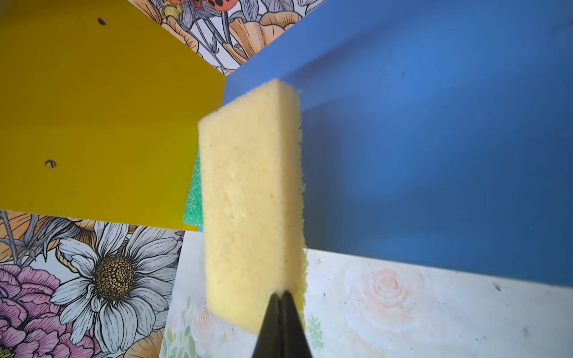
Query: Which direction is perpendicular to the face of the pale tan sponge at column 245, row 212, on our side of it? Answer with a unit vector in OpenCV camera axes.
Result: [-0.57, -0.07, -0.82]
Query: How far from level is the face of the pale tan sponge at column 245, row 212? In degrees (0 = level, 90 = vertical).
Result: 13 degrees
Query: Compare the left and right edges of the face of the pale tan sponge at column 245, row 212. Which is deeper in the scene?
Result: the left edge
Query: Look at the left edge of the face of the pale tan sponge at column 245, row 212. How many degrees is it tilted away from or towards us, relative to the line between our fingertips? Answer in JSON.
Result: {"direction": "away", "degrees": 37}
